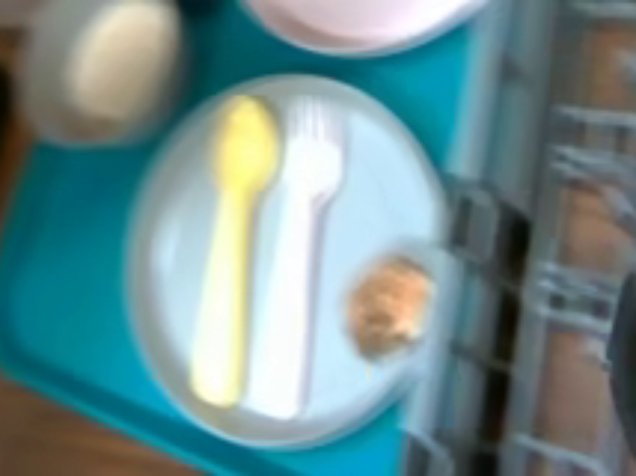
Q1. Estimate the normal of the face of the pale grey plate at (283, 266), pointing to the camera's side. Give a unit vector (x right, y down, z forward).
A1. [-0.44, -0.19, -0.88]

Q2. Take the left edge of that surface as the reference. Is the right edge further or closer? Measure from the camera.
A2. Closer

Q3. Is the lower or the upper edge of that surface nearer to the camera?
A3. Lower

